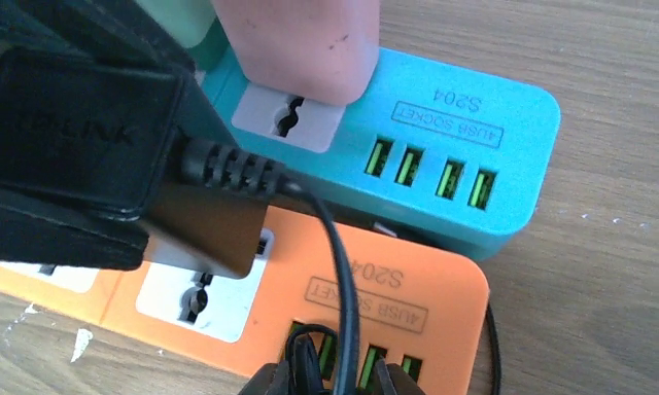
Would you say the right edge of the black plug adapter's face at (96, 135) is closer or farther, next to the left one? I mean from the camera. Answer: Closer
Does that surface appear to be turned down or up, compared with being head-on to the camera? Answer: Up
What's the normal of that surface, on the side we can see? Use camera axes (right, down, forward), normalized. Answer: x=-0.09, y=-0.34, z=-0.94
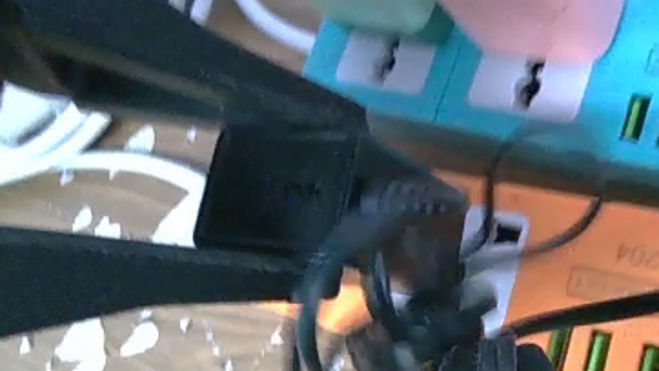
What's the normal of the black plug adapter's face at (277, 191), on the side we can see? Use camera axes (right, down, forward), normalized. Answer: x=-0.53, y=-0.23, z=-0.82
